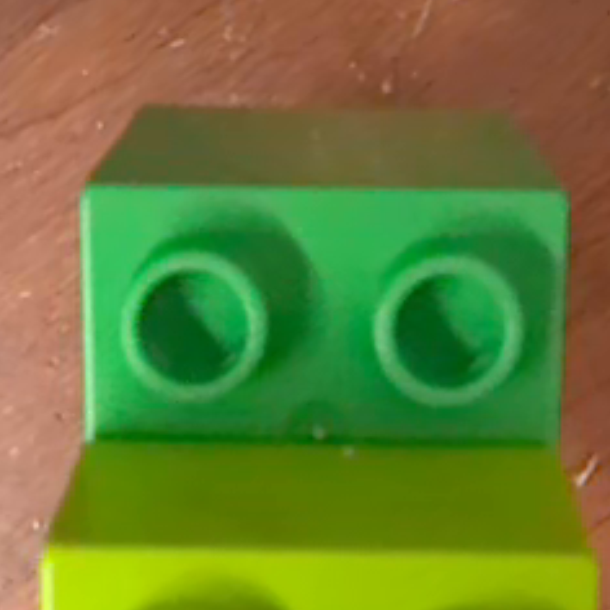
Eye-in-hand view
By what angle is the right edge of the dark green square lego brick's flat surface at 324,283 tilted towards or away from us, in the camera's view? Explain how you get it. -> Normal (right, down, forward): (-0.08, 0.12, -0.99)
Result: 4° towards
